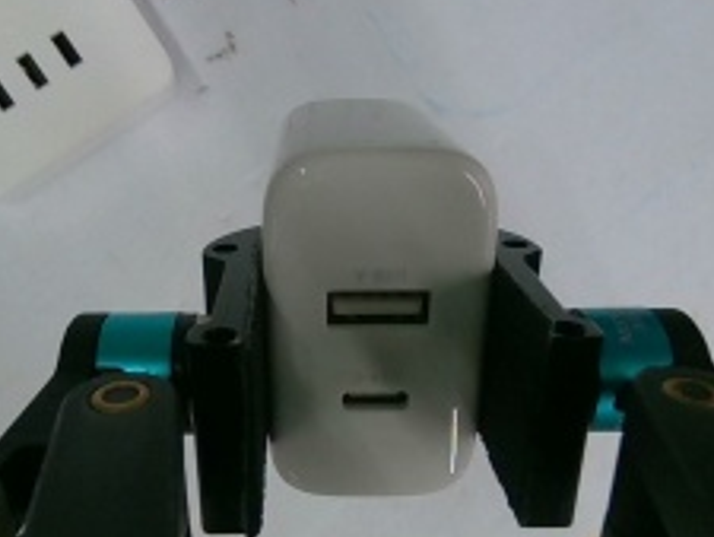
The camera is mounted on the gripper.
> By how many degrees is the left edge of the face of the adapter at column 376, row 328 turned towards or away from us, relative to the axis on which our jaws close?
0°
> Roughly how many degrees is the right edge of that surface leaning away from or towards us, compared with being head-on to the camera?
7° away
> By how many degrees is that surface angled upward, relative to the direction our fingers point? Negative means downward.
0
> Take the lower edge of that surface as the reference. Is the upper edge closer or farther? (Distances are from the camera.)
closer
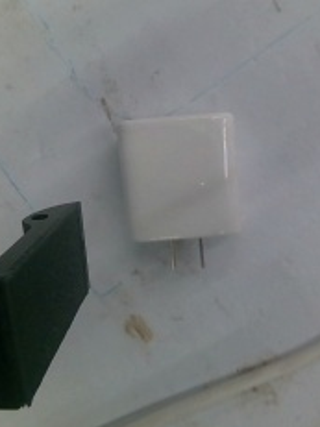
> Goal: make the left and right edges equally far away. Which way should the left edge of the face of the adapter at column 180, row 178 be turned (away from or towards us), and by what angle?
turn it 4° towards us
